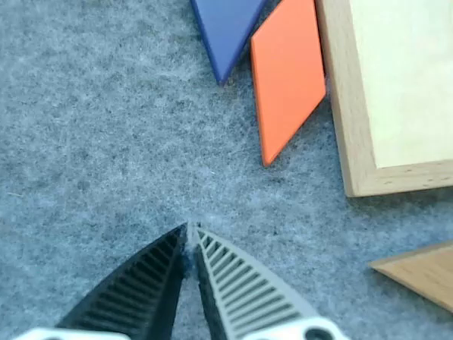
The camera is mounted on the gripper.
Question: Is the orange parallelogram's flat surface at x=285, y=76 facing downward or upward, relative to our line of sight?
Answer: upward

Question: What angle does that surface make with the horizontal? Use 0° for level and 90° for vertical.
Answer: 5 degrees

